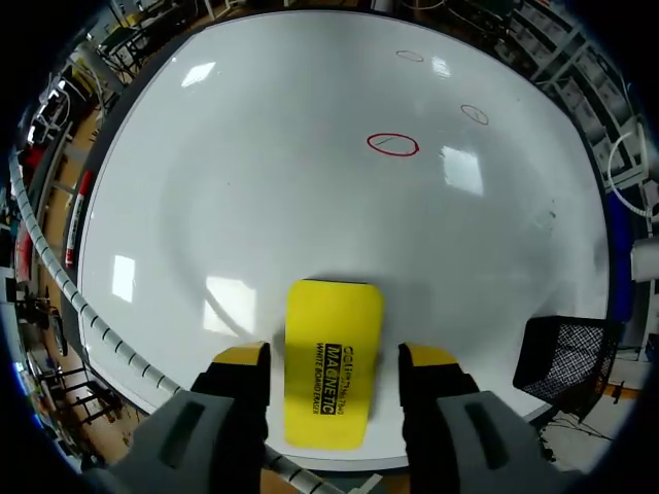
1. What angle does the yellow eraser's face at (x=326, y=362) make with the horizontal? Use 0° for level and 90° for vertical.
1 deg.
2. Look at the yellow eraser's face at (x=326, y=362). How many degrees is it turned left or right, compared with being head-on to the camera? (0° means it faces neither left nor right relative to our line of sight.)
0 deg.
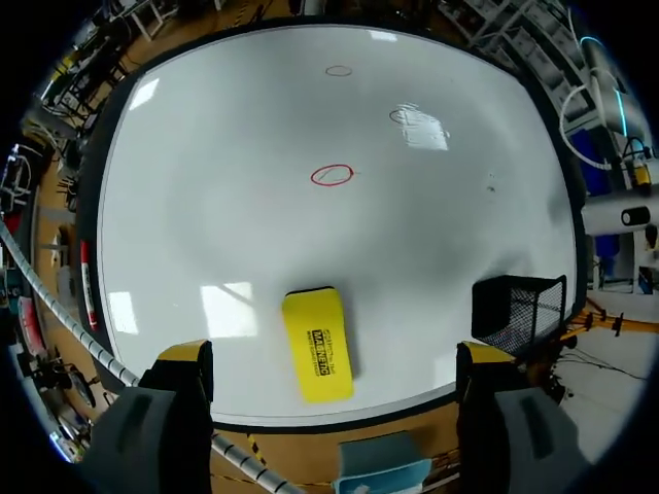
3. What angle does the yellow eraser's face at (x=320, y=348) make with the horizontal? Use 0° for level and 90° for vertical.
1 deg.
